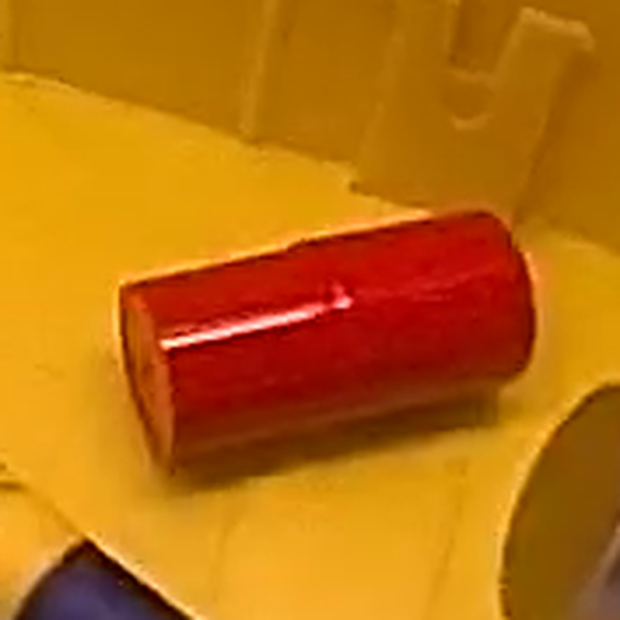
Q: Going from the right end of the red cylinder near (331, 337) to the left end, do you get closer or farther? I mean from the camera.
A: closer
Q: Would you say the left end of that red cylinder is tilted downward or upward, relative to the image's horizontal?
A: down
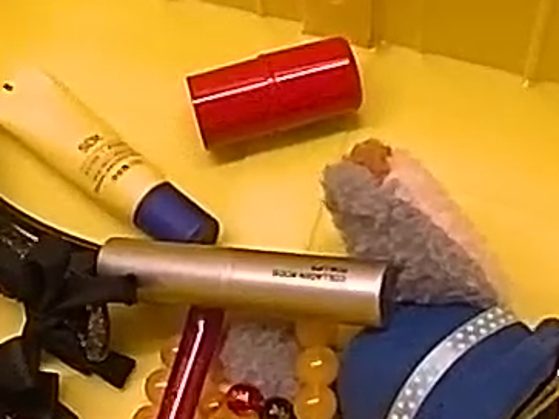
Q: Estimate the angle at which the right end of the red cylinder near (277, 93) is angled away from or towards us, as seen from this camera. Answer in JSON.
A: {"direction": "away", "degrees": 5}
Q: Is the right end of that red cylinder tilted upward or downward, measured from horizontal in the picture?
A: up
